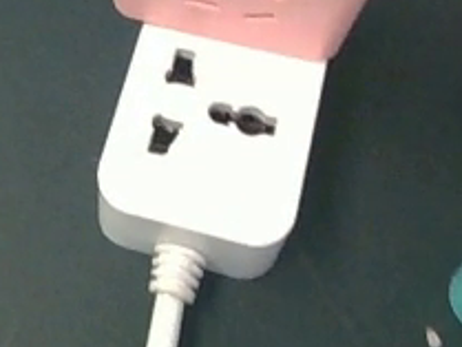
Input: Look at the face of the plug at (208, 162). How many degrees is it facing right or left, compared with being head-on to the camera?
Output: 5° right.
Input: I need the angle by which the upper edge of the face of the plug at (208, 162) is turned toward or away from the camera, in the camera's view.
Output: 20° away.
